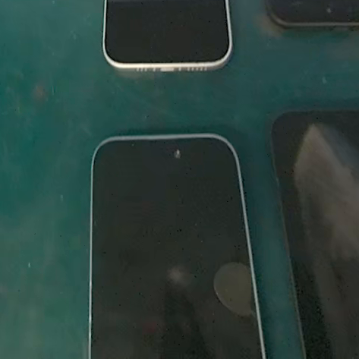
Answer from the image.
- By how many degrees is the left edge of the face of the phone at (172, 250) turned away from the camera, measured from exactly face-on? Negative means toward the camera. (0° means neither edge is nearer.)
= 8
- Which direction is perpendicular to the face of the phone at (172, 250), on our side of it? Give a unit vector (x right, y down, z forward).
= [-0.12, -0.15, -0.98]
